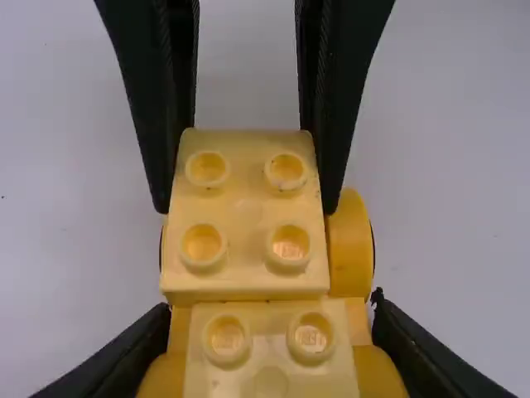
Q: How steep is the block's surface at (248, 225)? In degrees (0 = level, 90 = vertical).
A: 7 deg
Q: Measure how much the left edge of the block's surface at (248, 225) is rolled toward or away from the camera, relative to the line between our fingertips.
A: Toward by 3 deg
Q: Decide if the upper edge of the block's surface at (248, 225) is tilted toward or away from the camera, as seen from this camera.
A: Away
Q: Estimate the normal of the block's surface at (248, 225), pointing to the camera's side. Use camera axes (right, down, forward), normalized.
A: (0.02, -0.46, -0.89)
